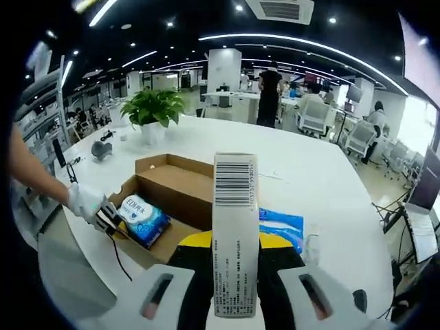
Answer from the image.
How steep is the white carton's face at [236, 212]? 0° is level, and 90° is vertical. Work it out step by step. Normal (right, down, forward): x=-0.03, y=-0.33, z=-0.95
Up: x=0.00, y=-0.84, z=-0.55
Result: 38 deg
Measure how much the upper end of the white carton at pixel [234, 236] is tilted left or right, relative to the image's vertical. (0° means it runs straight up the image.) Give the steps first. Ends: upper [234, 153]; lower [235, 317]
Result: 0 deg
